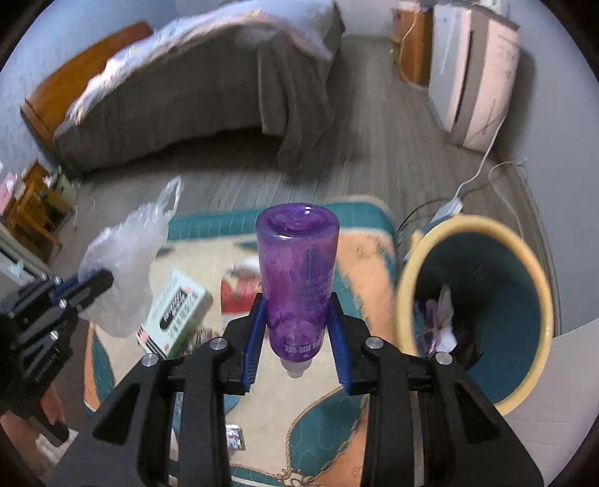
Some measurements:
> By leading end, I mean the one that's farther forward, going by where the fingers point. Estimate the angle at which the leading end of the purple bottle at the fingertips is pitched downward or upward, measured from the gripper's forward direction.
Downward by 75 degrees.
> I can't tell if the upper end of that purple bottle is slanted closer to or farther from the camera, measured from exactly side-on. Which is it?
Closer to the camera.
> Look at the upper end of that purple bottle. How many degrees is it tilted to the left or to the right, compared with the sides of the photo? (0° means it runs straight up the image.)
To the left by 1 degree.
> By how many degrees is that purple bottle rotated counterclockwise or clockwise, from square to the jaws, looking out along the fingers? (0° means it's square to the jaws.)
Counterclockwise by 1 degree.
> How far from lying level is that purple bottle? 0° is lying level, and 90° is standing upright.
58 degrees.
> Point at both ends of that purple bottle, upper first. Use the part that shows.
295,203 and 297,377
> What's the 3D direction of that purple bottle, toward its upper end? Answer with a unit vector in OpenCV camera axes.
(0.00, -0.87, -0.49)
